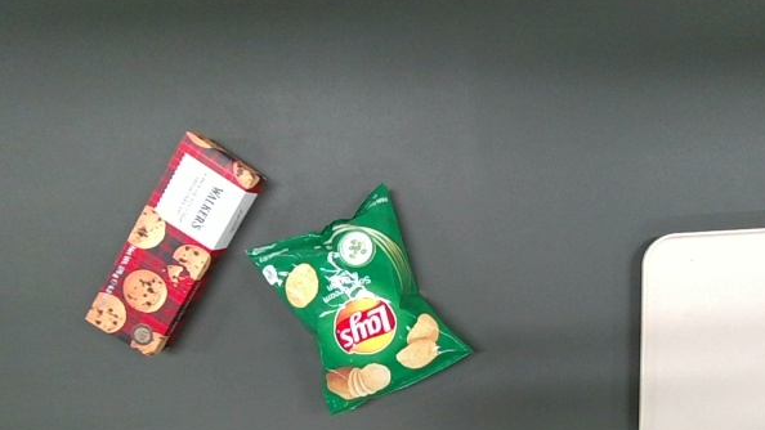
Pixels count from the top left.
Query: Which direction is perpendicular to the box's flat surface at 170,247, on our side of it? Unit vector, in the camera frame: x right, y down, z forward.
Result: x=-0.03, y=0.05, z=-1.00
